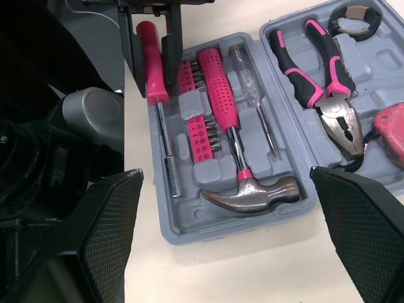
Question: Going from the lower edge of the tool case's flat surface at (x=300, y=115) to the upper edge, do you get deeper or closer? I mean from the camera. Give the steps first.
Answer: Normal (right, down, forward): [-0.21, -0.42, -0.88]
Result: deeper

